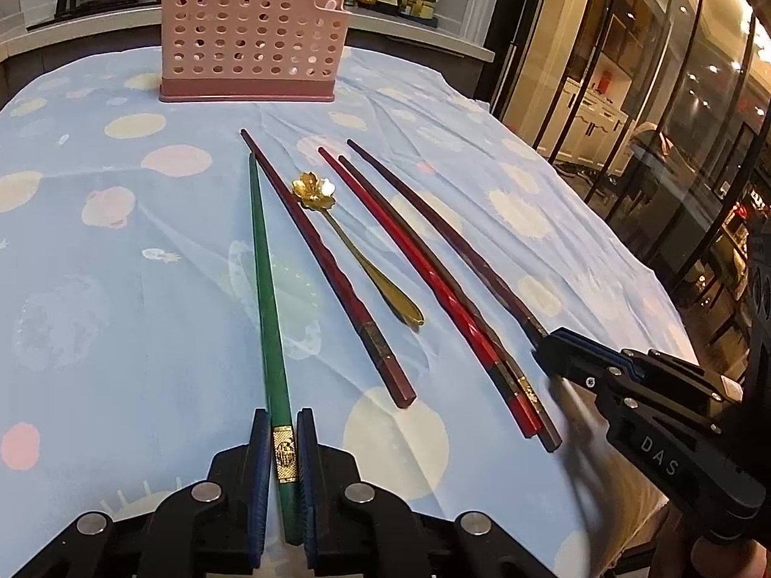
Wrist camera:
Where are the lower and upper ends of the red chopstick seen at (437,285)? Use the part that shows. (536,435) and (319,148)
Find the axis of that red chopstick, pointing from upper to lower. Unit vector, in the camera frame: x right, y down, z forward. [0.50, 0.72, -0.49]
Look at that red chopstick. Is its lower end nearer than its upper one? yes
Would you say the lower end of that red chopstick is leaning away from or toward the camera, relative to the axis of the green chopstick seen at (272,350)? away
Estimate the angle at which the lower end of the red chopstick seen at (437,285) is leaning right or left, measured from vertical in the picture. 37° right
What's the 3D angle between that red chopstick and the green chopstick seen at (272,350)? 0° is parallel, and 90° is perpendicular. 15°
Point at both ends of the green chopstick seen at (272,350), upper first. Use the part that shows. (251,154) and (295,545)
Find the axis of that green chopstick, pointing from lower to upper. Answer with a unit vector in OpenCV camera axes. [-0.28, -0.72, 0.64]
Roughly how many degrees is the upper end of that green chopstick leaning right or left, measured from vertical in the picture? 6° left
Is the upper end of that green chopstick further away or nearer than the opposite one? further away
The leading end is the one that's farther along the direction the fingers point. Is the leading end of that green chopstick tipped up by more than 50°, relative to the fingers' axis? no
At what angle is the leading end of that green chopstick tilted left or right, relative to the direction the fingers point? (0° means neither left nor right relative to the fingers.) 7° left
